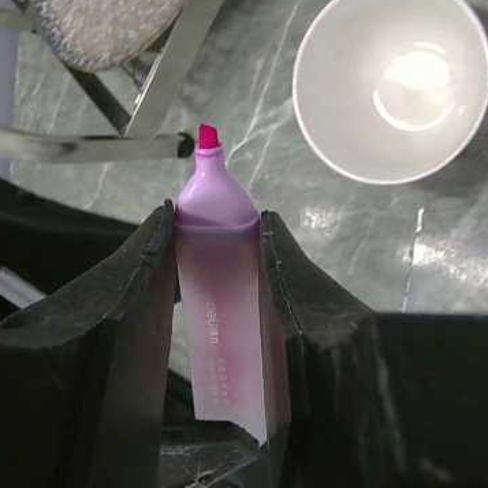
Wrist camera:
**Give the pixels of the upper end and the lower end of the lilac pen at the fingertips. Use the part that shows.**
<208, 124> and <232, 446>

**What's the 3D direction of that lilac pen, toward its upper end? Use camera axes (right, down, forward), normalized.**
(-0.05, -0.88, -0.48)

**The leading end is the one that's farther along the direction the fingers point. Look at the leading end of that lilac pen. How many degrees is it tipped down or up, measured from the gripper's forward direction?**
59° up.

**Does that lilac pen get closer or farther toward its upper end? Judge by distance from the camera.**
Closer.

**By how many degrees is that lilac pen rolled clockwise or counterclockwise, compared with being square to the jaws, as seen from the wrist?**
3° counterclockwise.

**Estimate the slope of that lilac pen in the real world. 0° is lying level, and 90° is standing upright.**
15°.

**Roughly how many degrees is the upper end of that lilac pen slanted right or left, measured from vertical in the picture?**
4° left.

